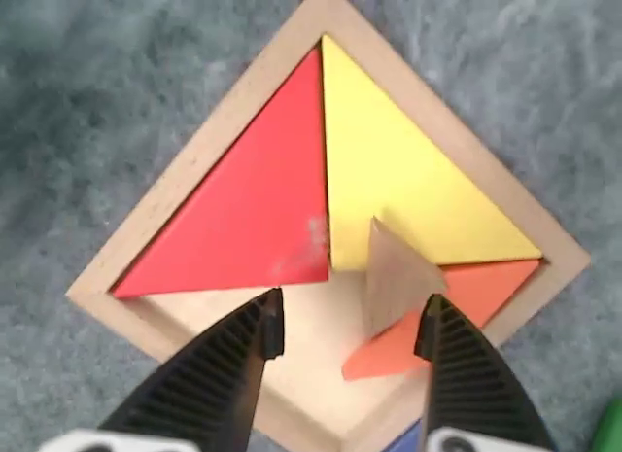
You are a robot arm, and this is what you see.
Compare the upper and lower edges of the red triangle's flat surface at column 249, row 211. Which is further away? Lower.
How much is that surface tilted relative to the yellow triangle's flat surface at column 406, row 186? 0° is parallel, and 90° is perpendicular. 2 degrees.
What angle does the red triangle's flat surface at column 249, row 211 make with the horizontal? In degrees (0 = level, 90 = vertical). 2 degrees.
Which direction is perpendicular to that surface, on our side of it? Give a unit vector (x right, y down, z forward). [0.02, 0.26, -0.97]
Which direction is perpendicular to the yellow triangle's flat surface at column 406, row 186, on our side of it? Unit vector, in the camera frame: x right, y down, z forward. [0.05, 0.27, -0.96]
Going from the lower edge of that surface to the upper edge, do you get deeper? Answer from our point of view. No.
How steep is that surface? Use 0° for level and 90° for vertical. 1 degree.
